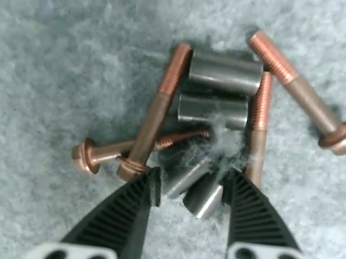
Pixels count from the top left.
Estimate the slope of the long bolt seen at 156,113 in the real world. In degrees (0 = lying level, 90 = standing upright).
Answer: 7°
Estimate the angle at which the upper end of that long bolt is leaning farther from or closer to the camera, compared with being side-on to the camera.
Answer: 3° closer
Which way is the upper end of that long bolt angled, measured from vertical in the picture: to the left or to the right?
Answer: Right
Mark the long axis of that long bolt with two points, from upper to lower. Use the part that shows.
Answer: 187,44 and 126,180
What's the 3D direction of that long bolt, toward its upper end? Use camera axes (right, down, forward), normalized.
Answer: (0.41, -0.91, -0.08)
